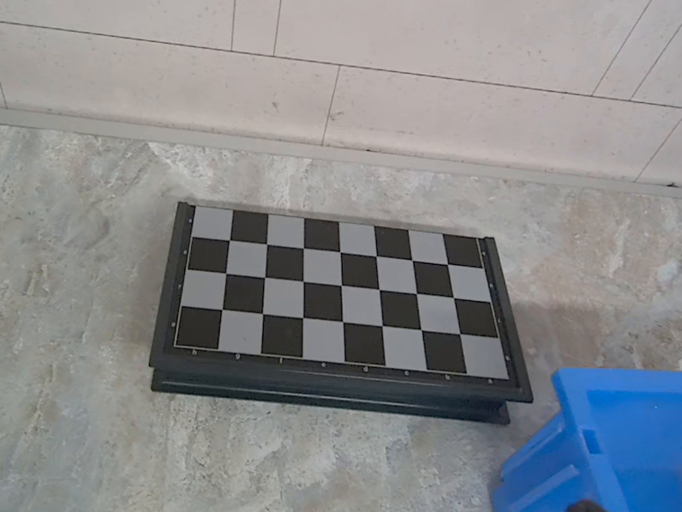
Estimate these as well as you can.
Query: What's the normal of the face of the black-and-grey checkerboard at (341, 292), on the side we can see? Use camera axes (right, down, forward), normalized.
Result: [0.18, -0.57, -0.80]
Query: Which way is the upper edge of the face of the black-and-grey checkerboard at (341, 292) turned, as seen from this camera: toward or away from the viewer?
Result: Away from the viewer.
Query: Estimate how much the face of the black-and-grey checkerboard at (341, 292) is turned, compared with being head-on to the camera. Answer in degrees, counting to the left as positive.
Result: -12
